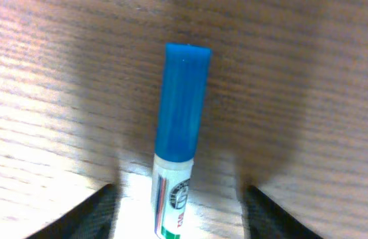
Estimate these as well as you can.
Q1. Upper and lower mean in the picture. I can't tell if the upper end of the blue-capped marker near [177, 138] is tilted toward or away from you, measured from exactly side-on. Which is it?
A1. Toward me

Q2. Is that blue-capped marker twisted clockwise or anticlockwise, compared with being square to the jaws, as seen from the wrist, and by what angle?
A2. Clockwise by 7 deg

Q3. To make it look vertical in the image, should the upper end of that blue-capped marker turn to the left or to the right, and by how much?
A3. Turn it to the left by 8 deg

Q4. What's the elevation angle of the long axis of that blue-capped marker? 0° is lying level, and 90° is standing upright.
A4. 4 deg

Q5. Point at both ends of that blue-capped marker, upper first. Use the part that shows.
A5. [190, 45] and [163, 238]

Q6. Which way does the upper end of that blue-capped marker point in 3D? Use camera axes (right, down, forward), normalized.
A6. (0.14, -0.95, -0.28)

